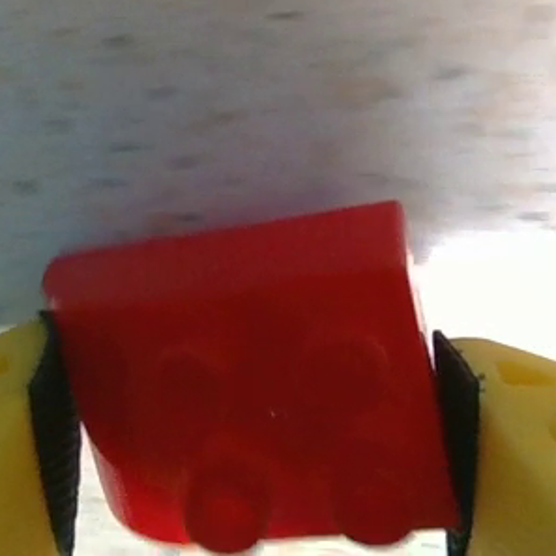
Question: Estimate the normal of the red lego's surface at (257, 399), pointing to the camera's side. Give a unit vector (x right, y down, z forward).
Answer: (-0.06, 0.17, -0.98)

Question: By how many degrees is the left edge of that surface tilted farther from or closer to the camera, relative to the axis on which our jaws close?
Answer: 5 degrees farther.

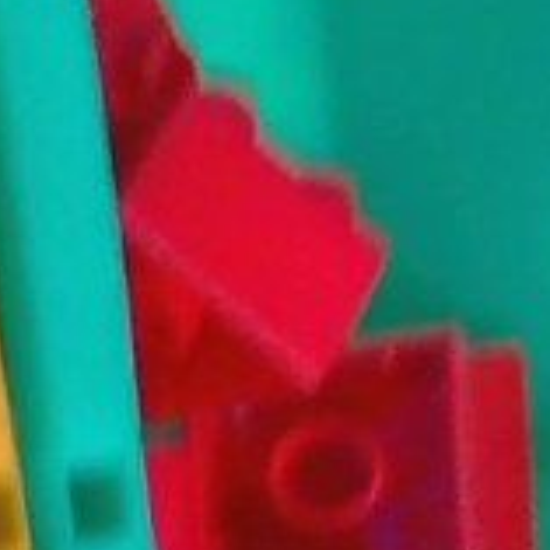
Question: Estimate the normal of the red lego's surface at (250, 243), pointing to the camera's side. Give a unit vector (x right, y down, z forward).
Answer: (0.63, -0.21, -0.75)

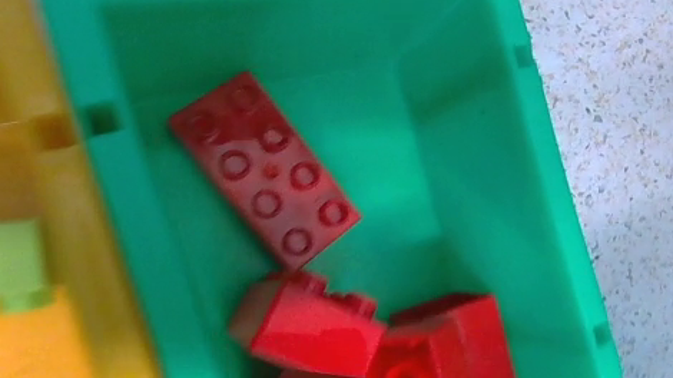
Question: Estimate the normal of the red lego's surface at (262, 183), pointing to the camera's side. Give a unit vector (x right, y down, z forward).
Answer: (0.26, -0.13, -0.96)

